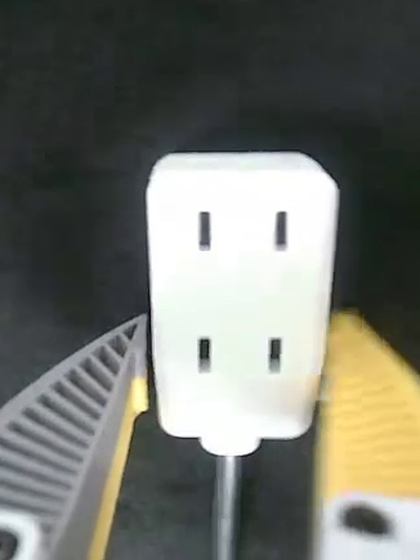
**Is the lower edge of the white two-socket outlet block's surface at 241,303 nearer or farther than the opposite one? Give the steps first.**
Normal (right, down, forward): (-0.03, 0.39, -0.92)
Result: Farther

